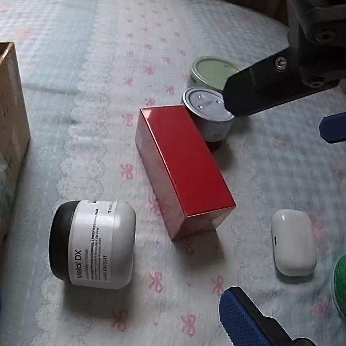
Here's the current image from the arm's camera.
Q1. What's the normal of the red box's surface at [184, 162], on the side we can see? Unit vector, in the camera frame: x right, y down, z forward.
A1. x=0.22, y=-0.56, z=-0.80

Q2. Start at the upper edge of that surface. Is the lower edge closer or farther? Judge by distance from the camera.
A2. Closer

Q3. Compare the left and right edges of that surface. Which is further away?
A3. The right edge

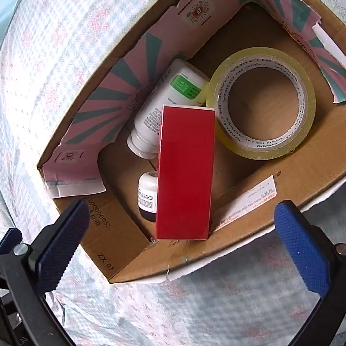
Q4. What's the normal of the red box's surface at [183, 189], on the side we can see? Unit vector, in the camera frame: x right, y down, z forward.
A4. x=0.07, y=0.06, z=-1.00

